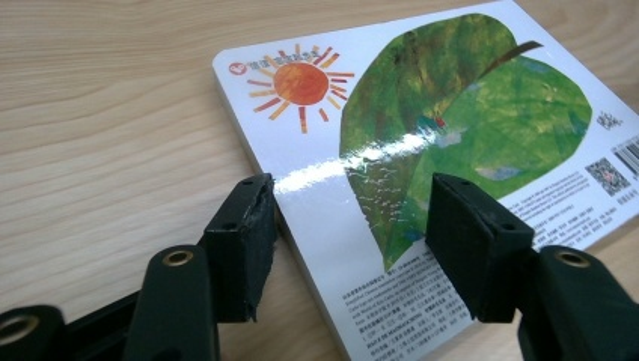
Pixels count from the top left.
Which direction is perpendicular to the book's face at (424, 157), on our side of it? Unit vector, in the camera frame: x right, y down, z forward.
[0.17, -0.45, -0.88]
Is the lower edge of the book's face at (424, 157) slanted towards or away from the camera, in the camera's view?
towards
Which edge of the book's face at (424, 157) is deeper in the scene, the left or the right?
right
